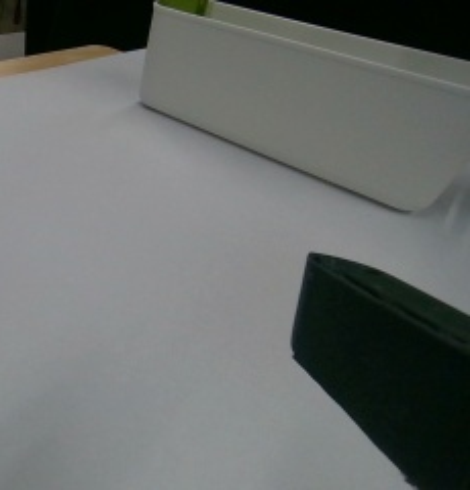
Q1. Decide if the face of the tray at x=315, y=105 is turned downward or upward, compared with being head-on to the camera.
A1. downward

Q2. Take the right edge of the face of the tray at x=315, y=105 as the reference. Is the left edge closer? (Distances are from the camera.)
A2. no

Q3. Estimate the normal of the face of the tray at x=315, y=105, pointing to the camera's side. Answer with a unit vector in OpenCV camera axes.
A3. (-0.40, 0.43, -0.81)

